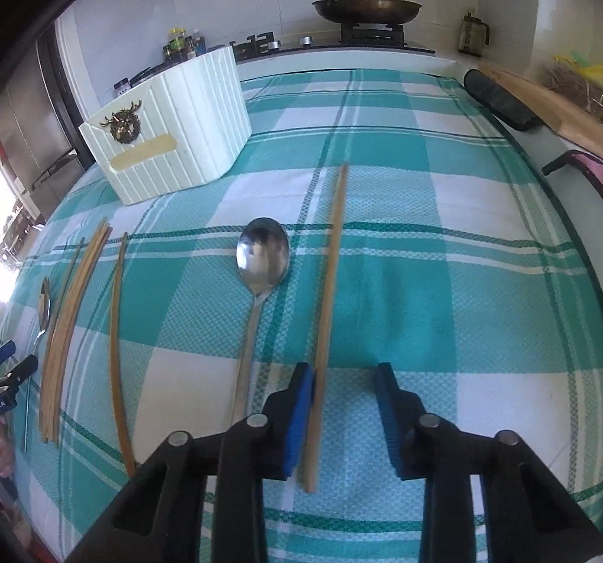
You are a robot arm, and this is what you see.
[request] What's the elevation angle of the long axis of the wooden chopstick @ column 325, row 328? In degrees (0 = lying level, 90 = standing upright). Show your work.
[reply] Ends: upper column 344, row 163; lower column 309, row 492
Axis, lower to upper (right, down, forward): (0.15, -0.83, 0.53)
Up: (-0.18, -0.55, -0.82)
Result: 0°
